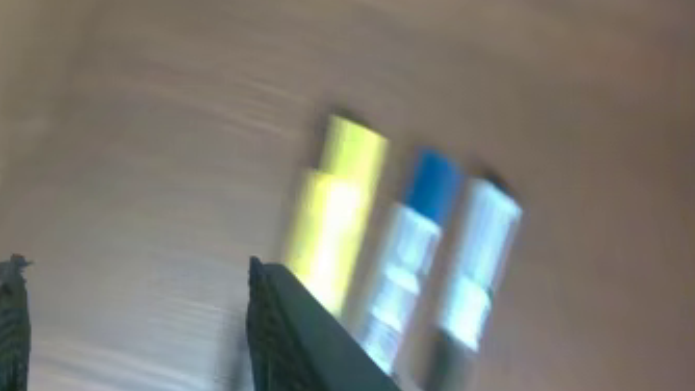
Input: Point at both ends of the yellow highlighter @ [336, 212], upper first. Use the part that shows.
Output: [364, 122] and [306, 305]
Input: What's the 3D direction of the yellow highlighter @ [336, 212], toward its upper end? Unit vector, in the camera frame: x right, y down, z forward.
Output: (0.31, -0.95, 0.08)
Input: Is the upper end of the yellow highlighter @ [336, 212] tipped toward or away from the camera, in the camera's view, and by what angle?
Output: 3° away
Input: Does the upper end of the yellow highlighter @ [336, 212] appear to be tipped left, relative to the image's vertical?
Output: no
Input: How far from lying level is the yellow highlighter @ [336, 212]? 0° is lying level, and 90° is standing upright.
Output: 1°
